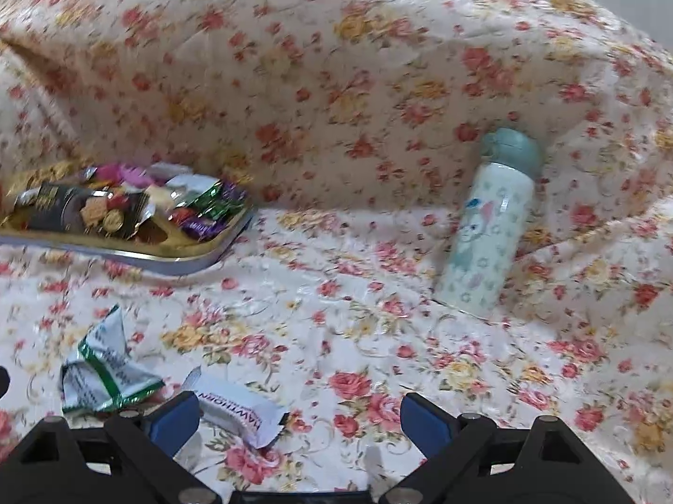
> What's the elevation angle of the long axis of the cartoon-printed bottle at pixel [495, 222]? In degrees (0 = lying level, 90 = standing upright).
68°
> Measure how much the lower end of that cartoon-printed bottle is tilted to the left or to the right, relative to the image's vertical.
left by 18°
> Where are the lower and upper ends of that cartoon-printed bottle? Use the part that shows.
[461, 312] and [520, 131]
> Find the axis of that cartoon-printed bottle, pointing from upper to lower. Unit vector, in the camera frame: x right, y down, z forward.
x=-0.32, y=0.94, z=0.10
